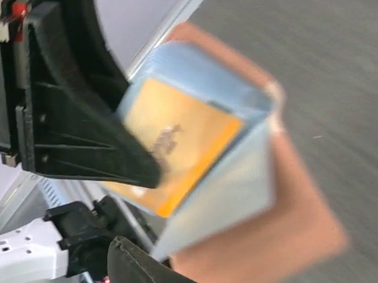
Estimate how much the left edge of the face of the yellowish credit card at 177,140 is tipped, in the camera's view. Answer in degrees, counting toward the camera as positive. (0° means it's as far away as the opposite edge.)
-13
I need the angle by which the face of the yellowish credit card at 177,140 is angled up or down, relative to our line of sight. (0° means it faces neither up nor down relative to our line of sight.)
Down by 32 degrees.
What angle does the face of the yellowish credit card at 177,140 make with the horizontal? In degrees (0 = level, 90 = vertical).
53 degrees.
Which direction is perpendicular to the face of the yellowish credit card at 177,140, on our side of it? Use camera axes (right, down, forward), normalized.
x=-0.17, y=0.52, z=-0.83
